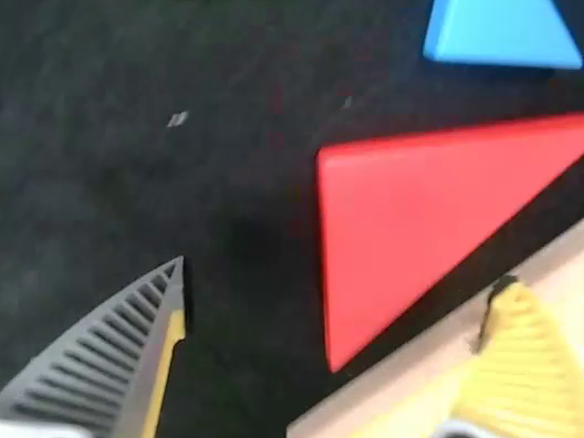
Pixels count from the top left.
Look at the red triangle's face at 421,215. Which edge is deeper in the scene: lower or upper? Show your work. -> Normal (right, down, forward): (0.14, 0.46, -0.88)
Result: the lower edge
